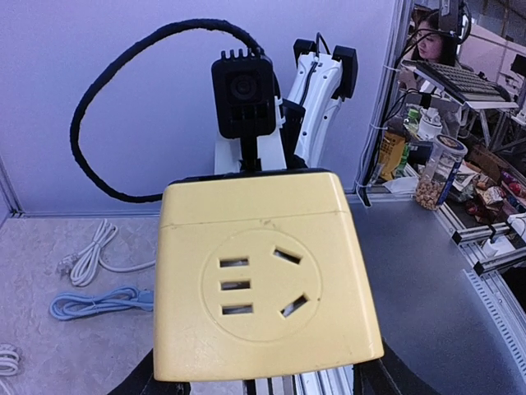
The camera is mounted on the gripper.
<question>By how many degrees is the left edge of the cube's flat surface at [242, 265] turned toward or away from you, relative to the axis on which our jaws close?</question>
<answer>toward by 2 degrees</answer>
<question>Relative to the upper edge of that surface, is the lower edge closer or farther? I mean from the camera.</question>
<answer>closer</answer>
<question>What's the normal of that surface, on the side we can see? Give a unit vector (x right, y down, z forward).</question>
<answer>[0.01, -0.52, -0.86]</answer>
